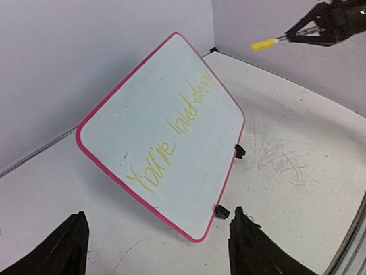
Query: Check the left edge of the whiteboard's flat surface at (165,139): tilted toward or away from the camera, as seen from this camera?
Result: Toward the camera
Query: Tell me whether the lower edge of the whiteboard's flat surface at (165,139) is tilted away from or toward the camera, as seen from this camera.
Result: Toward the camera
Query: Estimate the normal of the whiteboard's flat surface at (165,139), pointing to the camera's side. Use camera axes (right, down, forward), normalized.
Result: [0.68, -0.23, -0.69]
